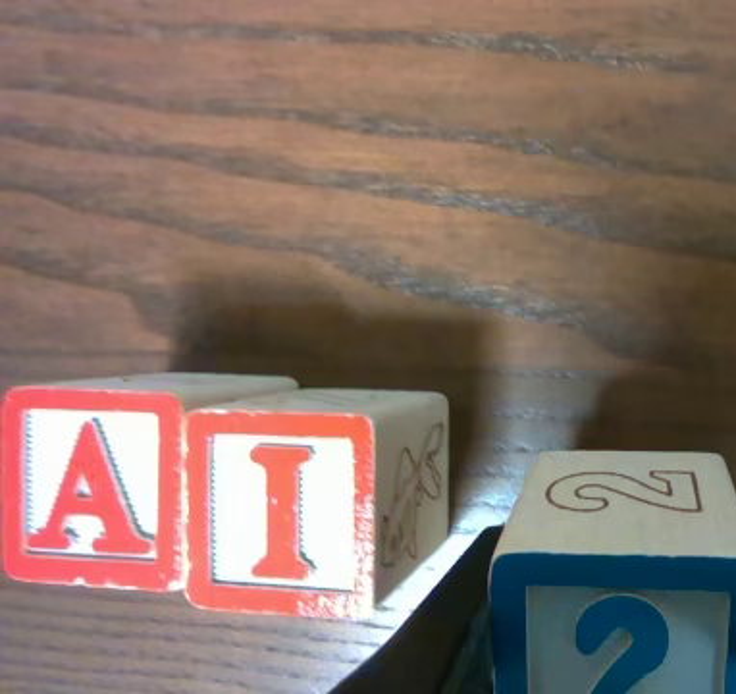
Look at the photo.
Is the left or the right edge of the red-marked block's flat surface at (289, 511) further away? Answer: The left edge
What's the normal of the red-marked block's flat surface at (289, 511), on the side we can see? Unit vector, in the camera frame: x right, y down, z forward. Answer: (-0.45, 0.00, -0.89)
